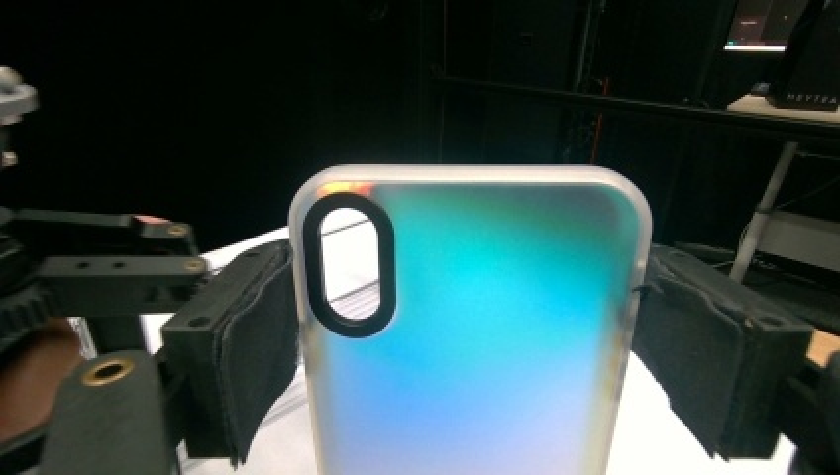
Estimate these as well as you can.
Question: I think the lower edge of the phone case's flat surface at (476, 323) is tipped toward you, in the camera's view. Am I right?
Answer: nope

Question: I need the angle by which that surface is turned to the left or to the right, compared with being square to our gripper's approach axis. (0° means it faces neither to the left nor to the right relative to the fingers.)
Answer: 3 degrees to the left

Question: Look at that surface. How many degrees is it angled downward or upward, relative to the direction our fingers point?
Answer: 1 degree downward

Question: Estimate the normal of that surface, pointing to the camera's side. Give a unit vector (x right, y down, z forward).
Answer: (-0.04, 0.31, -0.95)

